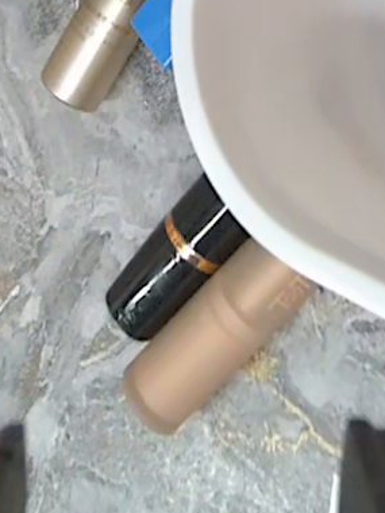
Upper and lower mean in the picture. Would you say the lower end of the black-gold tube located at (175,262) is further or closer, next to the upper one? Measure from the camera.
Further.
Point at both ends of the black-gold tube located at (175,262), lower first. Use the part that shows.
(119,329) and (229,198)
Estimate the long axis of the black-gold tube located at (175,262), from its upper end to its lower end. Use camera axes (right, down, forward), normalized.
[-0.63, 0.66, 0.41]
